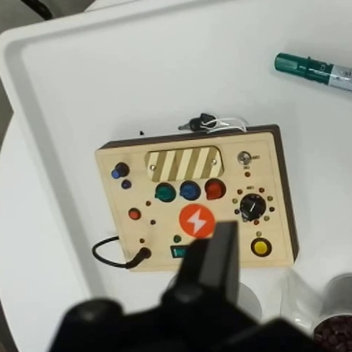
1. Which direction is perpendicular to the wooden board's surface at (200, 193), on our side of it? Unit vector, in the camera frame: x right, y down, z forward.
(-0.37, 0.37, -0.85)
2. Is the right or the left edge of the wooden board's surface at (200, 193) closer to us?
Right
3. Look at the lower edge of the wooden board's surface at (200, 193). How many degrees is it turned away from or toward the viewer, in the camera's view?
25 degrees away
